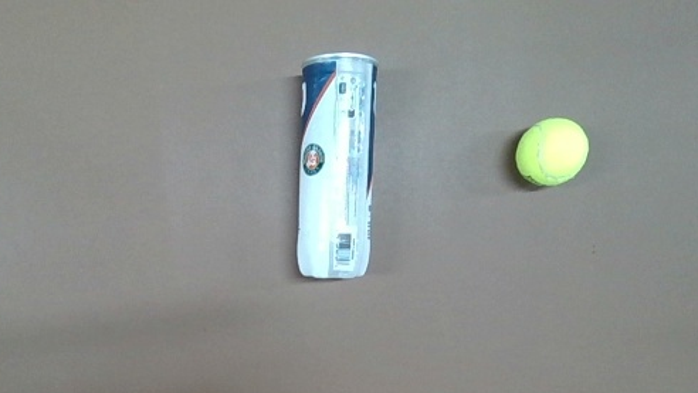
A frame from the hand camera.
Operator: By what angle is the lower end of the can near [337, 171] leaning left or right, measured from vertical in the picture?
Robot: 2 degrees left
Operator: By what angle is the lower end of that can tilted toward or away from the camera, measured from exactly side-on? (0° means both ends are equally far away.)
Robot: 5 degrees toward the camera
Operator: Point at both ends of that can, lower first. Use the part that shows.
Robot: [334, 277] and [341, 53]
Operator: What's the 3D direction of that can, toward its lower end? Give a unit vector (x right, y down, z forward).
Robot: [-0.02, 1.00, -0.04]
